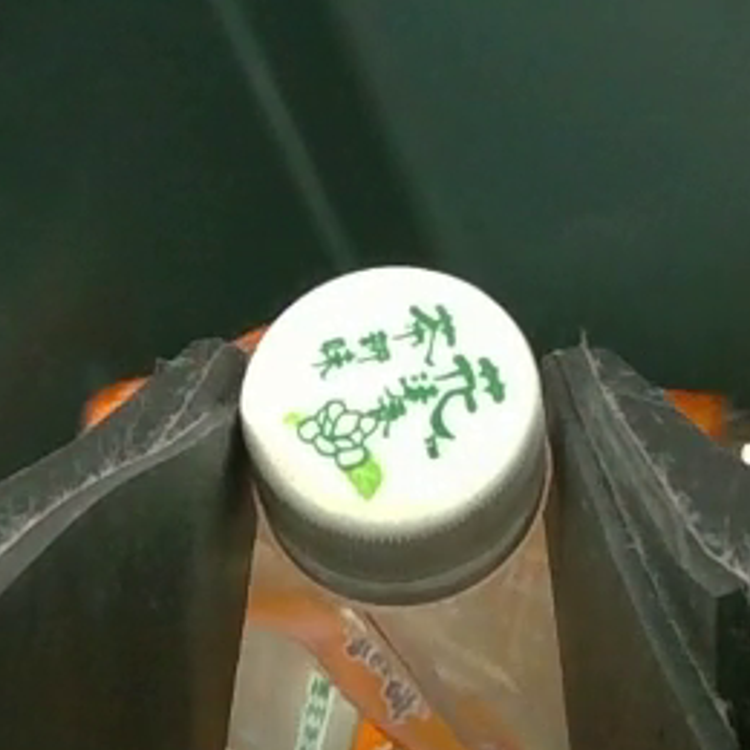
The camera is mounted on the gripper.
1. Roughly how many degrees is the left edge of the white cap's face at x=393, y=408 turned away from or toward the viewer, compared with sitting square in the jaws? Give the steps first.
Normal (right, down, forward): [-0.14, -0.41, -0.90]
Line between the fingertips: [1.00, 0.00, -0.03]
Result: Away from the viewer by 6 degrees
